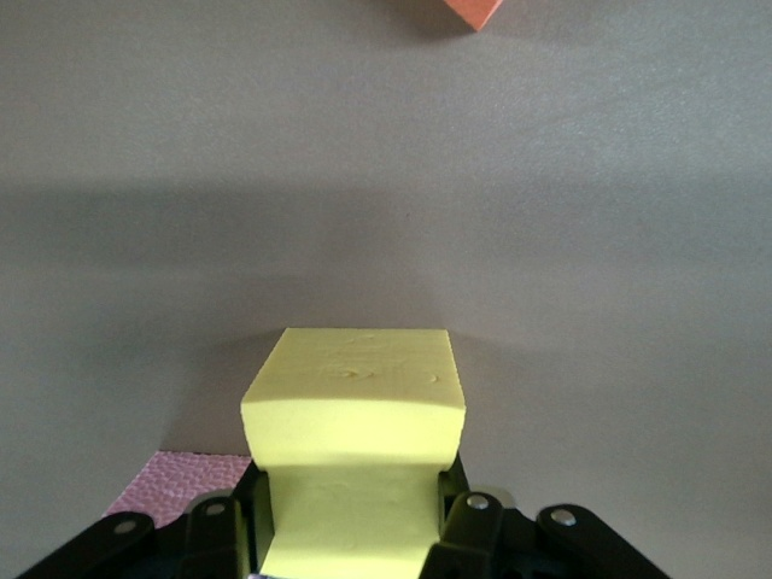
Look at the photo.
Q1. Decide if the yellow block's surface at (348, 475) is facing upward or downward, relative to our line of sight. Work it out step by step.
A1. Normal (right, down, forward): [-0.05, 0.23, -0.97]
Result: down

